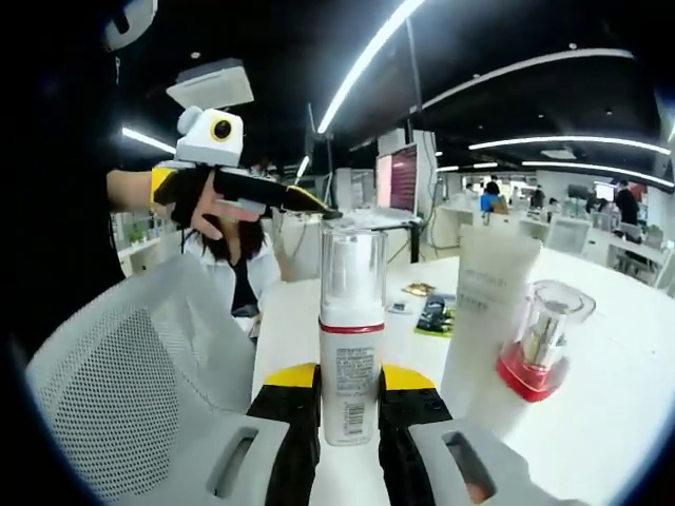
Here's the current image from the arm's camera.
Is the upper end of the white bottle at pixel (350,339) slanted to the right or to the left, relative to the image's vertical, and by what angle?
0°

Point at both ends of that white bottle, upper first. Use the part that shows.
(351,229) and (350,446)

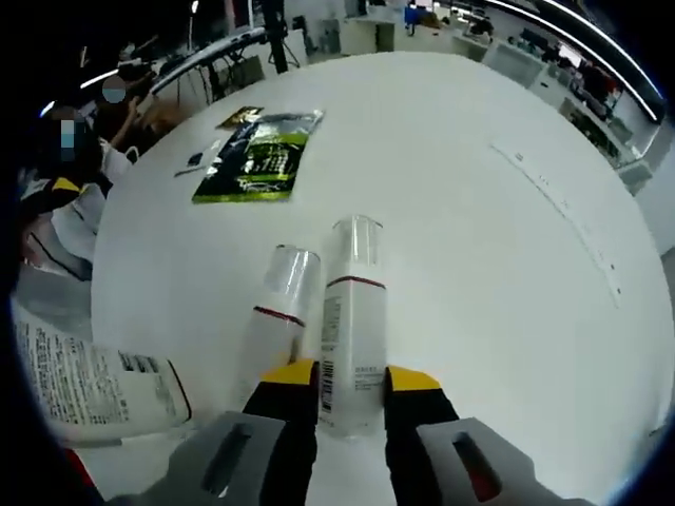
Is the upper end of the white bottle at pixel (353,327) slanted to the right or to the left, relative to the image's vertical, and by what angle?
to the right by 1°

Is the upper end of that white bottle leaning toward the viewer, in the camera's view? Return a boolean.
false

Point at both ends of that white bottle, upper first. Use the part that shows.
(356,216) and (350,436)

